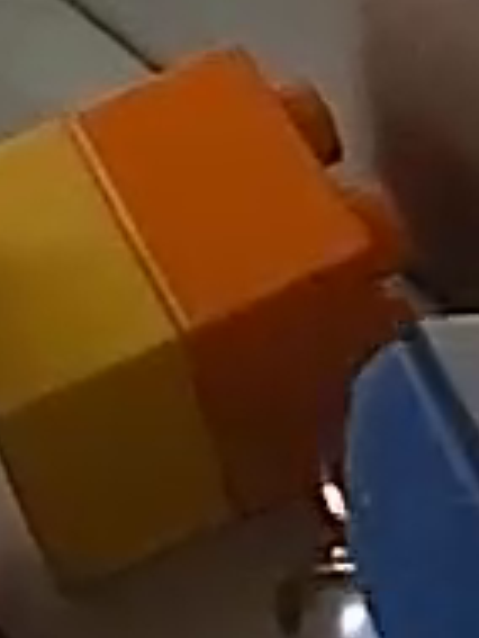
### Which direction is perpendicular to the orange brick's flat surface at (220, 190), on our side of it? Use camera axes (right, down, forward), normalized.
(-0.13, -0.60, -0.79)

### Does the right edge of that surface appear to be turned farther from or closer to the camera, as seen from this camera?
Closer to the camera.

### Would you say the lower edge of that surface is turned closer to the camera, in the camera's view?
Yep.

